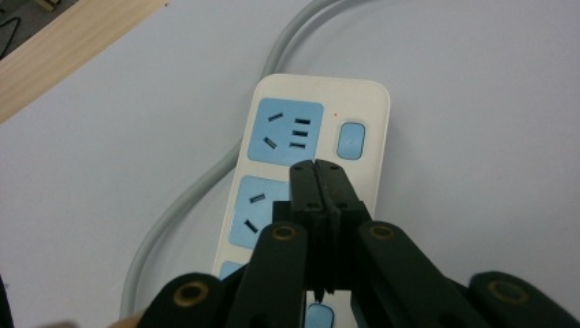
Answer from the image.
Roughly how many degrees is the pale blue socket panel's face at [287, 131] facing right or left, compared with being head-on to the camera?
left by 14 degrees
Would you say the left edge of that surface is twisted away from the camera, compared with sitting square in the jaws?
yep
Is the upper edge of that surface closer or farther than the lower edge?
farther
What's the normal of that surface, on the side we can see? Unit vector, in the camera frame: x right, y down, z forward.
(-0.22, -0.23, -0.95)
